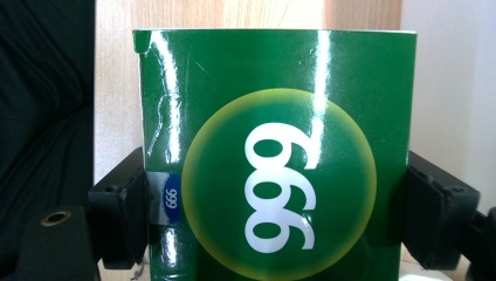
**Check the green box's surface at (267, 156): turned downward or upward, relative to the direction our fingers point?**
Up

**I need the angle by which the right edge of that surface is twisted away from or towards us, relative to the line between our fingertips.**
0°

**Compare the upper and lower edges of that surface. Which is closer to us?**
Upper

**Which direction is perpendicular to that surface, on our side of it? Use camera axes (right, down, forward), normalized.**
x=0.01, y=0.15, z=-0.99

